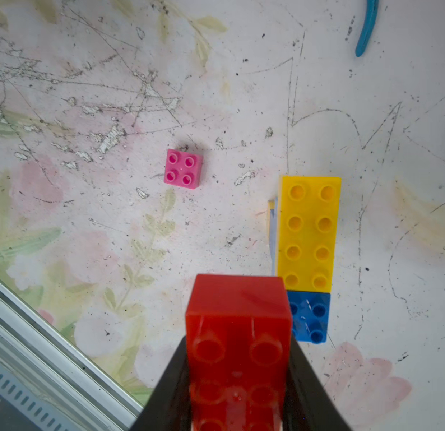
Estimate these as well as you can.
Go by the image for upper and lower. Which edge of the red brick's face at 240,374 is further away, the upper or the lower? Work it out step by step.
Normal (right, down, forward): x=-0.10, y=0.19, z=-0.98
Result: Lower
